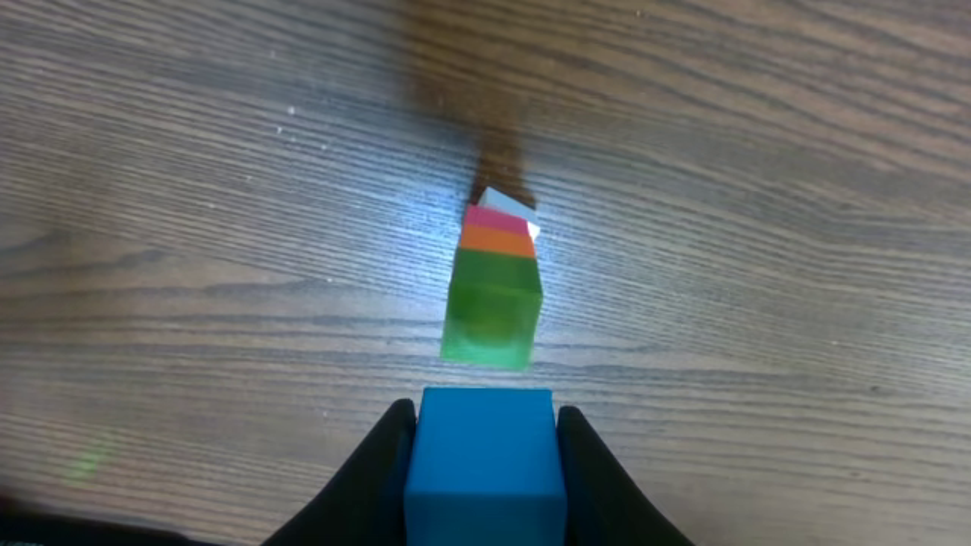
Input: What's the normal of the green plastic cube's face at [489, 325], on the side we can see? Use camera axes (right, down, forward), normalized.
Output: [-0.06, 0.29, -0.96]
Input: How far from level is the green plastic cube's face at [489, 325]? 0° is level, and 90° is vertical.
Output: 6 degrees.
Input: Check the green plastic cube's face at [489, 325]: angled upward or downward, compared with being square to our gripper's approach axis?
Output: Upward.
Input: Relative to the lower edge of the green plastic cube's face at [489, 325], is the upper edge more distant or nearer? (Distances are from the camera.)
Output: Nearer.
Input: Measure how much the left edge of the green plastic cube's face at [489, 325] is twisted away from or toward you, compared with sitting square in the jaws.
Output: Away from me by 3 degrees.
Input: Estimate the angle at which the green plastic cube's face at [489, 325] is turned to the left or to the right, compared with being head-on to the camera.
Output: To the left by 3 degrees.
